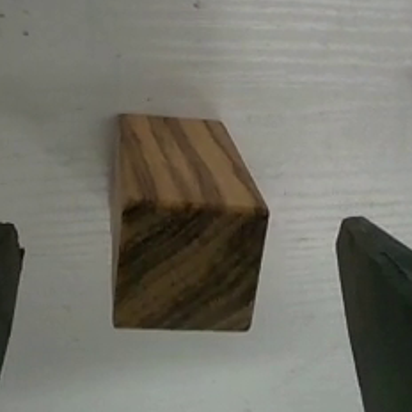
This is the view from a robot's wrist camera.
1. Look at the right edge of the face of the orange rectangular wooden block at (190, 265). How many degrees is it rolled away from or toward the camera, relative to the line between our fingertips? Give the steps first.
Normal (right, down, forward): (0.13, 0.40, -0.91)
Line between the fingertips: (1.00, -0.01, 0.00)
Result: Away from the camera by 7 degrees.
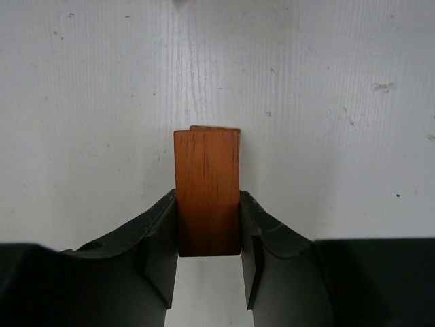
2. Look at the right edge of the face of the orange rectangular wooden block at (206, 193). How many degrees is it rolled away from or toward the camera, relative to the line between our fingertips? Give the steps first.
Normal (right, down, forward): (-0.05, 0.09, -0.99)
Line between the fingertips: (1.00, -0.01, -0.01)
Result: Toward the camera by 2 degrees.
